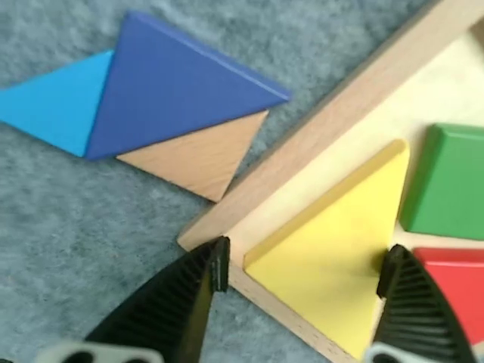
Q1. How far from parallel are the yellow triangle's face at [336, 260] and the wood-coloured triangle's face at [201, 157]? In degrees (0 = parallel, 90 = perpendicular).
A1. 1°

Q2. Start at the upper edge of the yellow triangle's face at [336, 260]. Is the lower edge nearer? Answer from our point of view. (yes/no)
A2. no

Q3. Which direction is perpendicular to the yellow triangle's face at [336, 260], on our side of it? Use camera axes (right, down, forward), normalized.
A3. [-0.06, 0.46, -0.89]

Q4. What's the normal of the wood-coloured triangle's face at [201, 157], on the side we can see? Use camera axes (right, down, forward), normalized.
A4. [-0.05, 0.45, -0.89]

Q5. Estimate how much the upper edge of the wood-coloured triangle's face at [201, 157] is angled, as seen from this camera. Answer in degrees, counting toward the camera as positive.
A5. 23

